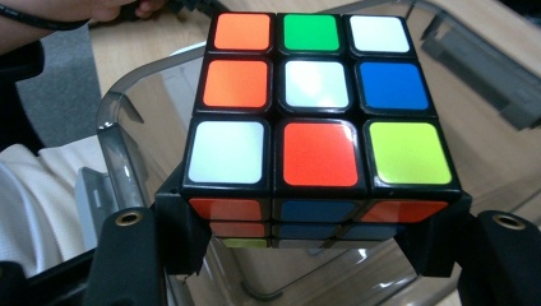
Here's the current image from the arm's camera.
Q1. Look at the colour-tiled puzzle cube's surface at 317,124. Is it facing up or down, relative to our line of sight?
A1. up

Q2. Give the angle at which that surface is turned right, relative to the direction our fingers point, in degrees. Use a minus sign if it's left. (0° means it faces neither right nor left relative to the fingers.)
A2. -1

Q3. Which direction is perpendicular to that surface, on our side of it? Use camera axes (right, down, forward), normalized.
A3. (-0.01, -0.44, -0.90)

